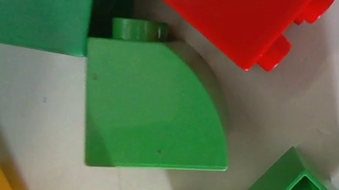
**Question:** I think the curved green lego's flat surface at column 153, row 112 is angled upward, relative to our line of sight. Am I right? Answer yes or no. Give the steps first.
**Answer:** Normal (right, down, forward): (-0.16, 0.18, -0.97)
Result: No.

